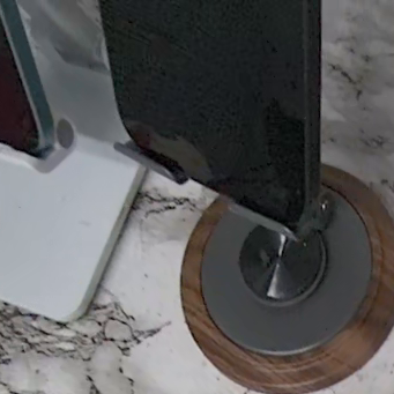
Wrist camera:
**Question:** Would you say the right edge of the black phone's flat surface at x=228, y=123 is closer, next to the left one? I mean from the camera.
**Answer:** Yes.

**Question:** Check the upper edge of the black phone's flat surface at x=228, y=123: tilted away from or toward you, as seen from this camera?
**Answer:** Toward me.

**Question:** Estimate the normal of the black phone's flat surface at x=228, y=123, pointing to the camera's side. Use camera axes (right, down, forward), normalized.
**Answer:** [-0.65, 0.39, -0.66]

